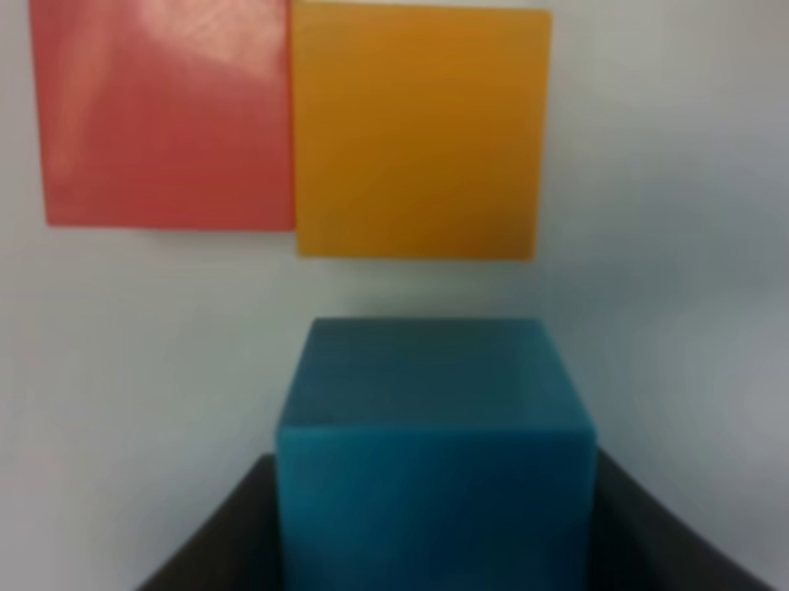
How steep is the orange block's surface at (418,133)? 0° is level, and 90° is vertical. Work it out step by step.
Normal (right, down, forward): x=0.09, y=0.25, z=-0.96
Up: x=0.06, y=0.24, z=-0.97
Result: 2°.
